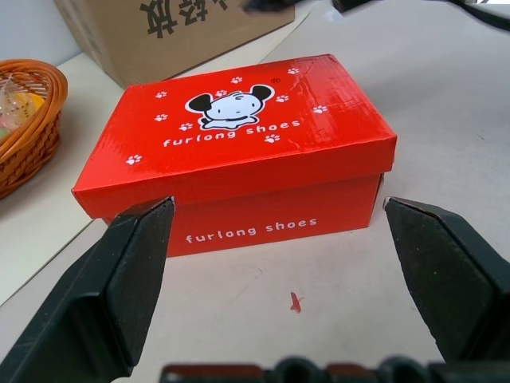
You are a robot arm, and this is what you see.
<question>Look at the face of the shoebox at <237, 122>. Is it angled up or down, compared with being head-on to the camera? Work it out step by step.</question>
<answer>Normal (right, down, forward): (-0.15, -0.71, -0.69)
Result: up</answer>
